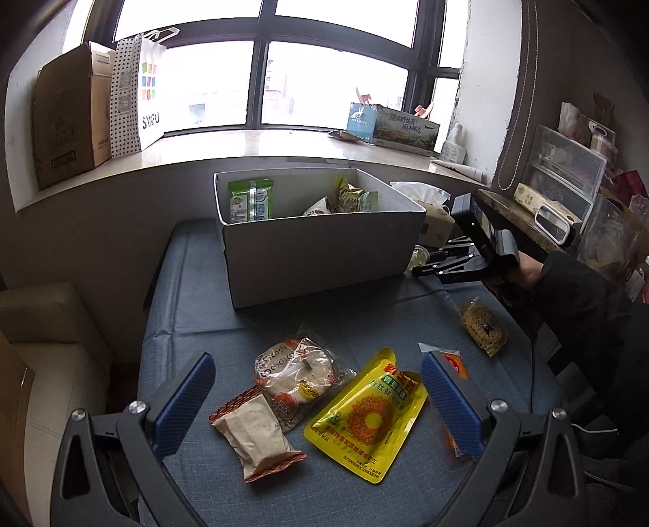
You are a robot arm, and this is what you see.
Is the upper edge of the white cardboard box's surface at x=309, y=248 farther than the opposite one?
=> no
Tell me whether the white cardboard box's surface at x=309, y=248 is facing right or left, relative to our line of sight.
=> right
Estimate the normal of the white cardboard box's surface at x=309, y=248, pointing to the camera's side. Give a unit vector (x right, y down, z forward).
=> (0.43, 0.57, -0.70)
